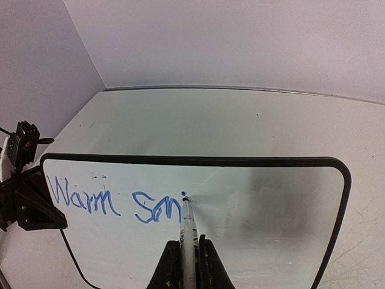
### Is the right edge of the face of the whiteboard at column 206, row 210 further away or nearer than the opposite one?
nearer

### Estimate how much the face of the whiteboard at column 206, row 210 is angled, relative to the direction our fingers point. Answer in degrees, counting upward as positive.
13

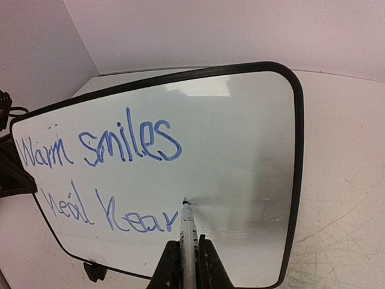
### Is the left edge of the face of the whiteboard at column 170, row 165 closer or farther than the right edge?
farther

